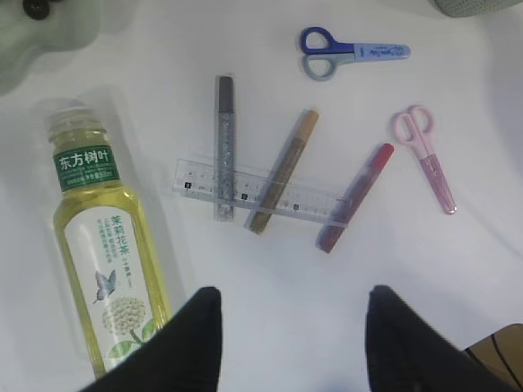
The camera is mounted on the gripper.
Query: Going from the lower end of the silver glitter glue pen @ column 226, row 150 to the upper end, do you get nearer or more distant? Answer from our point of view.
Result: More distant.
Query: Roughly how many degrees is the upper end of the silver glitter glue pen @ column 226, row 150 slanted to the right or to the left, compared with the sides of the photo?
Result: 0 deg.
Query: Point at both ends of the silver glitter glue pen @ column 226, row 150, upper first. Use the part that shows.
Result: column 226, row 76 and column 225, row 221
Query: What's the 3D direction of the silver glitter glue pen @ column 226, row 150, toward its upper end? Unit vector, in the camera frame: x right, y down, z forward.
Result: [0.01, -1.00, 0.07]
